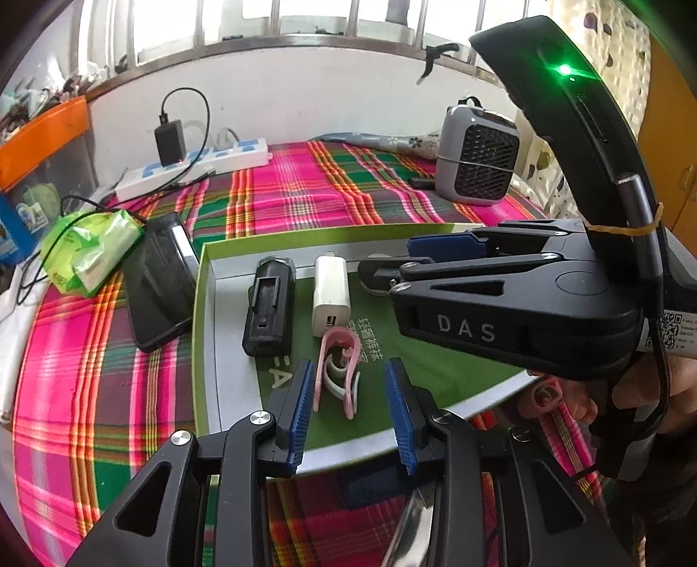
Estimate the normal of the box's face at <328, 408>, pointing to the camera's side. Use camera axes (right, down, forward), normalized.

x=0.13, y=-0.67, z=-0.73

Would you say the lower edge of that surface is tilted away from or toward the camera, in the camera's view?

Toward.

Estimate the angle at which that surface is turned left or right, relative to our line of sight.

Right by 4 degrees.

